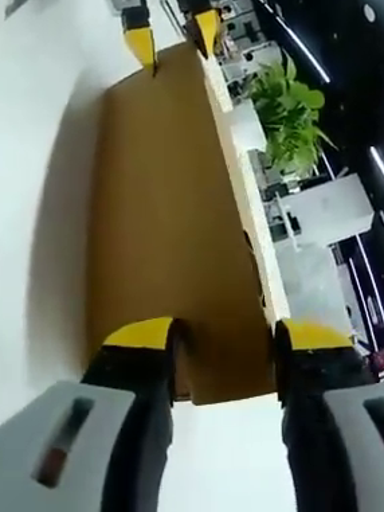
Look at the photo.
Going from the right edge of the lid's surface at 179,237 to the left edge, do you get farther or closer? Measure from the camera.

Farther

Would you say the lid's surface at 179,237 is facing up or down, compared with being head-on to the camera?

Up

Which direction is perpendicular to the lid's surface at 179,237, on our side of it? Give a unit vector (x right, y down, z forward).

(-0.50, -0.24, -0.83)

